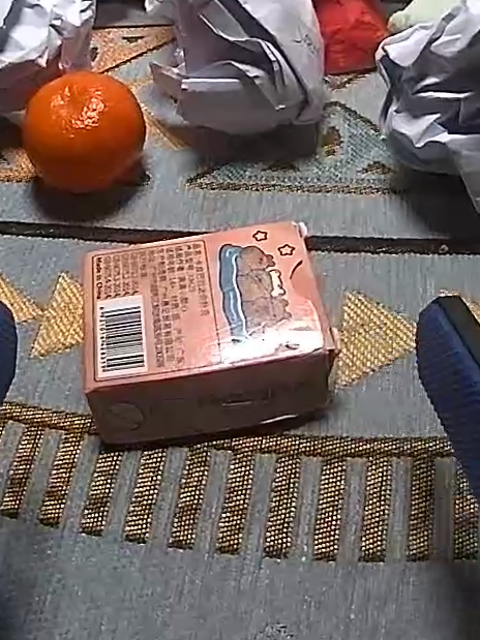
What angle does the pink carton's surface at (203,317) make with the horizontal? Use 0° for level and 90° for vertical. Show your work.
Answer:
Normal (right, down, forward): (-0.08, -0.51, -0.86)
Up: (-0.07, -0.49, -0.87)
Result: 1 degree
